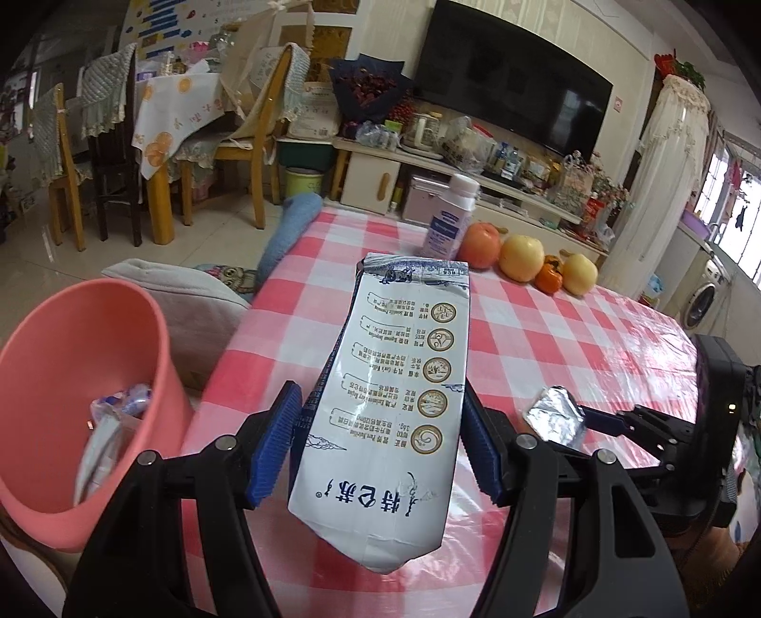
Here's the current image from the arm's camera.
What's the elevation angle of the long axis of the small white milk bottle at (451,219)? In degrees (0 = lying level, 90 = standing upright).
85°

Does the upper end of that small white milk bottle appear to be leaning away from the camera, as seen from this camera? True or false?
False

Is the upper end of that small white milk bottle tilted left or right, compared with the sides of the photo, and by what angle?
22° right

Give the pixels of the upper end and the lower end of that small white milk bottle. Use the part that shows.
(467,177) and (434,262)

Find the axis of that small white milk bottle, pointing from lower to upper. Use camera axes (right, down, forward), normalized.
[0.27, -0.78, -0.56]

